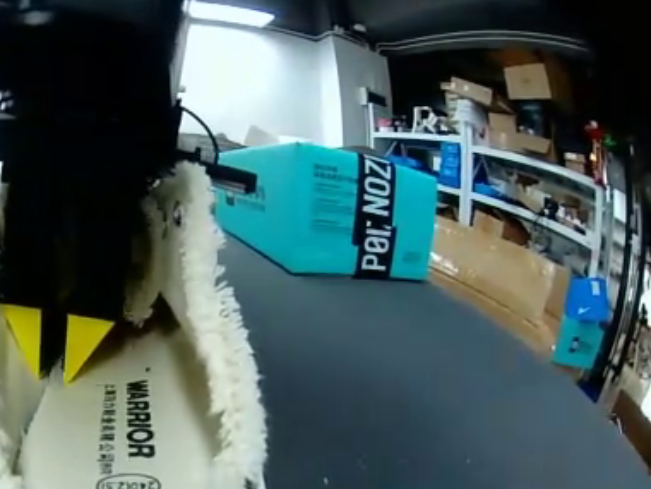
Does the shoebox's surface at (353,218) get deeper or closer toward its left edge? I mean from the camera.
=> closer
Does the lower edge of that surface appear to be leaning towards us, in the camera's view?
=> no
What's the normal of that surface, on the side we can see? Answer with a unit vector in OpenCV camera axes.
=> (0.50, 0.23, -0.84)
